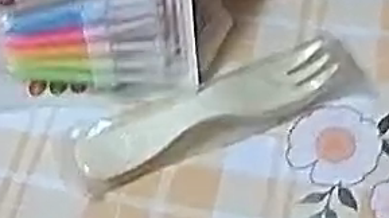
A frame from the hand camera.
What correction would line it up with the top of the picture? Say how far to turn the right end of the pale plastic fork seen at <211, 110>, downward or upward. Turn it downward by 20 degrees
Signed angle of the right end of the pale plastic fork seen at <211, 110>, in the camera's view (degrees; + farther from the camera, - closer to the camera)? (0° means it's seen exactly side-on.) 4
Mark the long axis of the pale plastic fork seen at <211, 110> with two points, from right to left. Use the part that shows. <351, 56> and <70, 160>
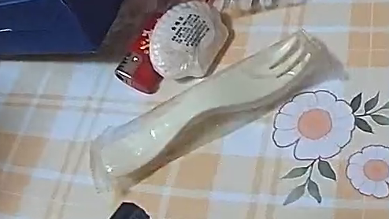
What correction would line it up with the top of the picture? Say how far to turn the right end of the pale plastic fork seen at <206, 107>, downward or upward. Turn it downward by 28 degrees
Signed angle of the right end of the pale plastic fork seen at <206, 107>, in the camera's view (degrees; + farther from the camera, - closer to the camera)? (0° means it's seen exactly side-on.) 2
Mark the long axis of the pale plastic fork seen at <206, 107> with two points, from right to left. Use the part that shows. <326, 44> and <89, 171>
